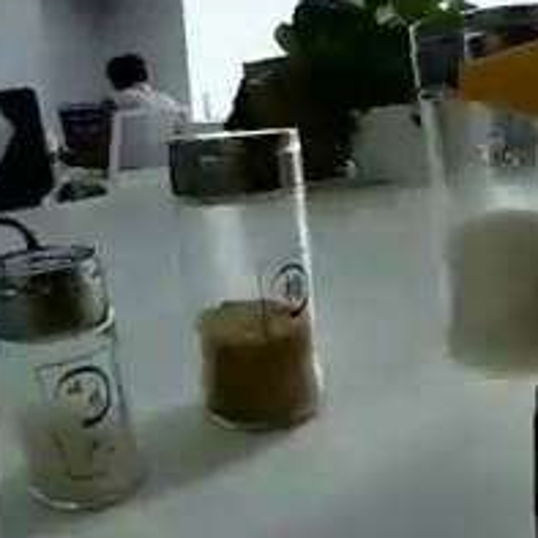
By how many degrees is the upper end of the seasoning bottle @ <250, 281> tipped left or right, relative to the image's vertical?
7° left
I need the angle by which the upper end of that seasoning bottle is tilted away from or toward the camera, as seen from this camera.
18° toward
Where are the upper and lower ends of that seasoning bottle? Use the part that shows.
<233, 131> and <268, 429>
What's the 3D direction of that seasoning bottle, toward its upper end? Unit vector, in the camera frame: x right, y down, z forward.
[-0.10, -0.96, -0.27]
